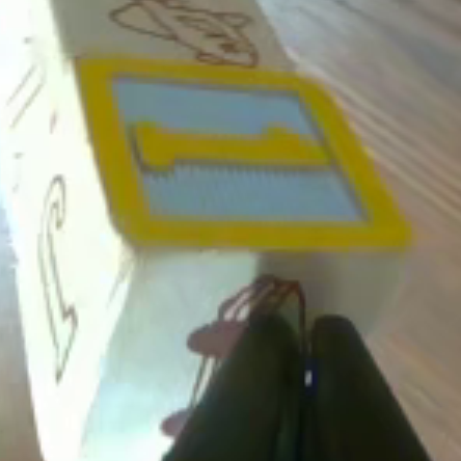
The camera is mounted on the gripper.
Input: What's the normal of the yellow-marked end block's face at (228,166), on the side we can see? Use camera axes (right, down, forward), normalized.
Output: (0.20, -0.73, -0.66)
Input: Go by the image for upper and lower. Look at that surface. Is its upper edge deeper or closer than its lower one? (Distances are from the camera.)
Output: deeper
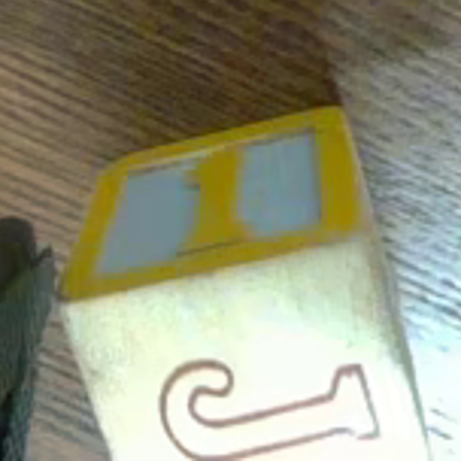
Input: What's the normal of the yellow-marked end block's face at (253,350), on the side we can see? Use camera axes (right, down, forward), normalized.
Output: (-0.04, 0.37, -0.93)
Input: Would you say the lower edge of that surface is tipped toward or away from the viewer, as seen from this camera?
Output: away
